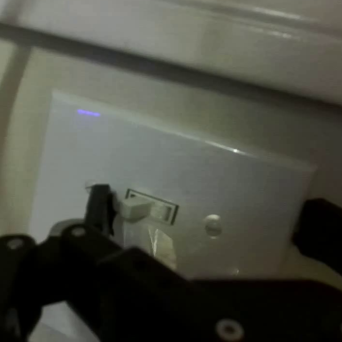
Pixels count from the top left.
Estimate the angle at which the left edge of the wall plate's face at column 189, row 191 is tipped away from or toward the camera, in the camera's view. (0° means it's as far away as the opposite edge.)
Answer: away from the camera by 9 degrees
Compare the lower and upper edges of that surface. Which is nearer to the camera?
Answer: the upper edge
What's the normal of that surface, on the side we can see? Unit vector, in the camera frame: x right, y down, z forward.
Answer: x=-0.20, y=0.18, z=-0.96
